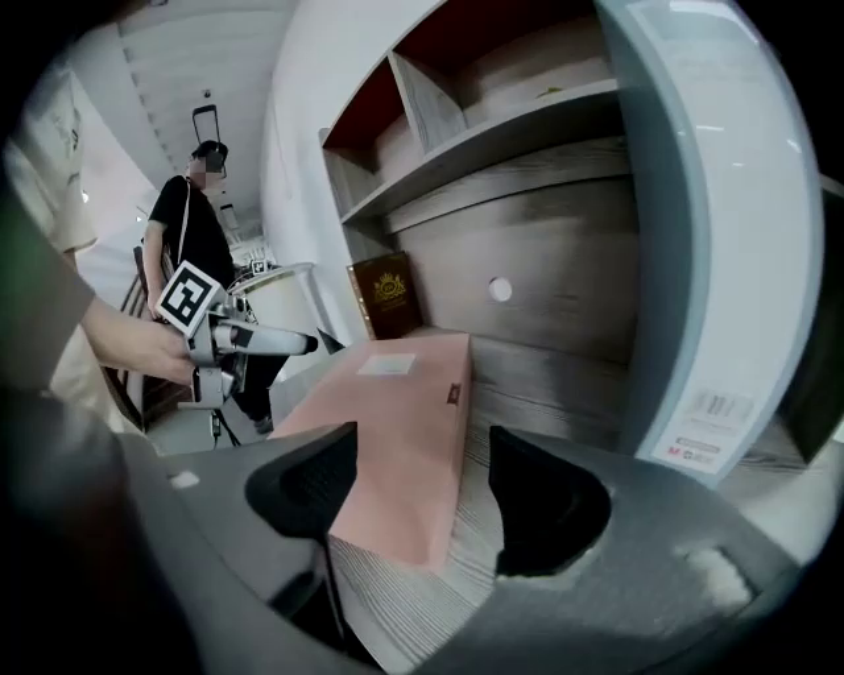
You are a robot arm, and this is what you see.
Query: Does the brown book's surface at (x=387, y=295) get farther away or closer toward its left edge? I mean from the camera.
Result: Closer
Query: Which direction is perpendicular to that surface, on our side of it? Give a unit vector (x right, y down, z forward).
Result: [0.62, 0.20, -0.76]
